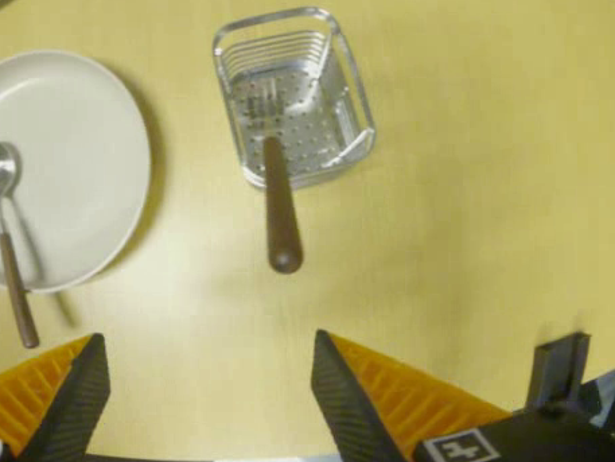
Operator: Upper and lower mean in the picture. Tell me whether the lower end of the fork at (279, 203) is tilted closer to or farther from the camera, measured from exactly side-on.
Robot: closer to the camera
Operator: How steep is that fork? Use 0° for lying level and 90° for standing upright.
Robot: 47°
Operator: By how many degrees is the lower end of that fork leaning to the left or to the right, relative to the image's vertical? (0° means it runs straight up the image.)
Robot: 7° to the right
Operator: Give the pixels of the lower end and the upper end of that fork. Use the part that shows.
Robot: (287, 274) and (270, 132)
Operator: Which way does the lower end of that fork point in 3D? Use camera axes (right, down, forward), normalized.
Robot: [0.11, 0.65, -0.75]
